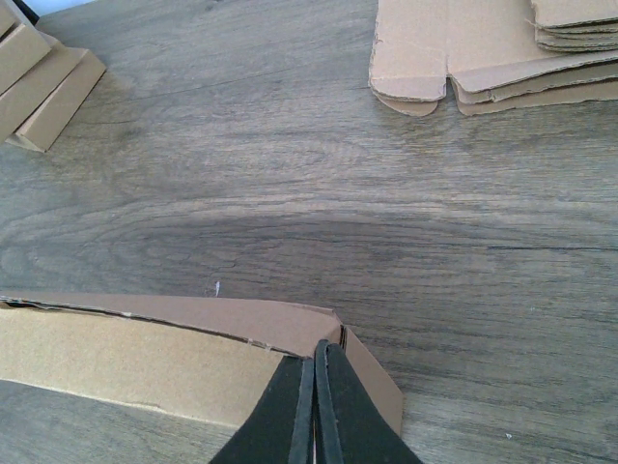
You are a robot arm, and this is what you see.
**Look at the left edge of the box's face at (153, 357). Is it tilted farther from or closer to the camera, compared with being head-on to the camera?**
farther from the camera

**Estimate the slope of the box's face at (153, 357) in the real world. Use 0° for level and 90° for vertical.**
7°

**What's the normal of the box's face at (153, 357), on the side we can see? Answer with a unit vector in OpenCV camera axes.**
x=-0.34, y=-0.30, z=-0.89

